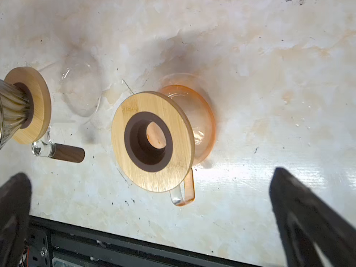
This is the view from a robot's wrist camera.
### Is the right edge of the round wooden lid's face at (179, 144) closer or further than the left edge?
closer

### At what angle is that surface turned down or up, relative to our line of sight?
down by 19 degrees

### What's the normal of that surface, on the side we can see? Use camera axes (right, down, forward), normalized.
x=-0.38, y=0.27, z=-0.88

